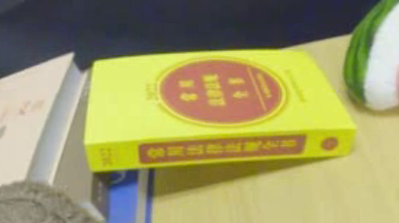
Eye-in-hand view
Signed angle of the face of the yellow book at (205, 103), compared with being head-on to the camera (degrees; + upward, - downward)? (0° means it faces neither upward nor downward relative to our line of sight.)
52
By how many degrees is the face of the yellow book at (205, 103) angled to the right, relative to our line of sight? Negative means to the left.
1
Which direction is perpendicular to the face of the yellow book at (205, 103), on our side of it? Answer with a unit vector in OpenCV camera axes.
[0.00, -0.77, -0.64]
